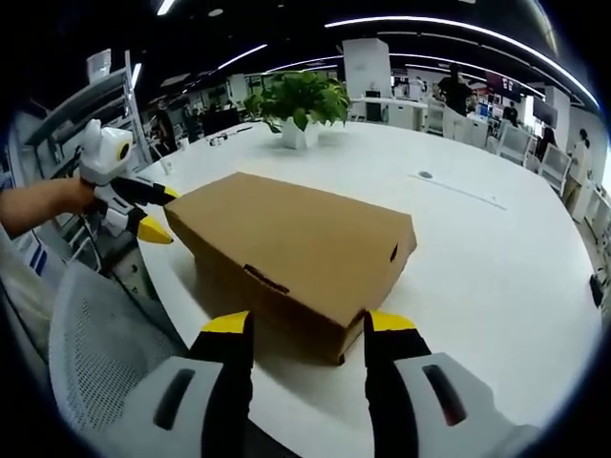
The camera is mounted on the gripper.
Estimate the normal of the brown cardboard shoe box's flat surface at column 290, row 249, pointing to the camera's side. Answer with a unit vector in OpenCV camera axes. [-0.07, -0.79, -0.60]
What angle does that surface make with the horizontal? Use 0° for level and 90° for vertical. 4°
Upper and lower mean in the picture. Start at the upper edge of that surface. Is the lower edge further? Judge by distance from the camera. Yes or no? no
